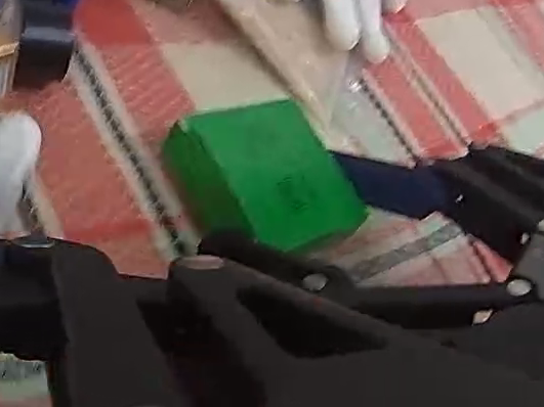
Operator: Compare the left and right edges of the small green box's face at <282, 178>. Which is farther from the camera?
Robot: the right edge
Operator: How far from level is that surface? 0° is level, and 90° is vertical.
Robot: 1 degree
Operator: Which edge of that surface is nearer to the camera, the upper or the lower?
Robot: the lower edge
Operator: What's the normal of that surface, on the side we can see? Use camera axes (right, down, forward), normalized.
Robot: [0.53, -0.53, -0.66]
